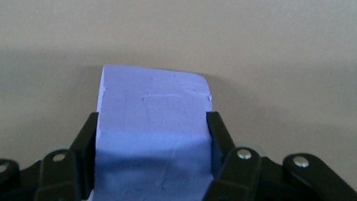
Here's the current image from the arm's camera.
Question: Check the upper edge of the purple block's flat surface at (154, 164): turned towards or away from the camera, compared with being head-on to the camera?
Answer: Towards the camera

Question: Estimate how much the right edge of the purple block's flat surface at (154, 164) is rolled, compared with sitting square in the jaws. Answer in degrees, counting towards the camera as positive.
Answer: -7

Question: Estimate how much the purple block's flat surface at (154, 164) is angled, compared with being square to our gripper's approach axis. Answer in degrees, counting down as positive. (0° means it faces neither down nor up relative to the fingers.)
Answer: 7

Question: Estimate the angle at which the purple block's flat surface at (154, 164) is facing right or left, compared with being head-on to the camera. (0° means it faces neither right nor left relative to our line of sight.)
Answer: Right by 5 deg

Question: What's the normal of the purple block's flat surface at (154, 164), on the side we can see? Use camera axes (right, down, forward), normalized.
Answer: (0.14, 0.48, -0.87)

